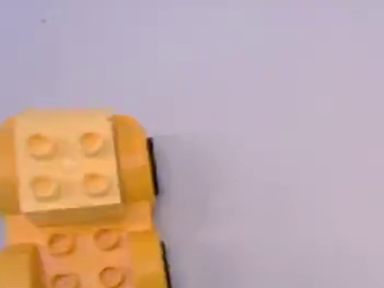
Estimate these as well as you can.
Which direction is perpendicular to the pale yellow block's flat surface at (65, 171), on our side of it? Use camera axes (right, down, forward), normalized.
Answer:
(0.09, -0.40, -0.91)
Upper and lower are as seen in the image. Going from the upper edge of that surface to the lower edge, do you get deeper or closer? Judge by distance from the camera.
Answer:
closer
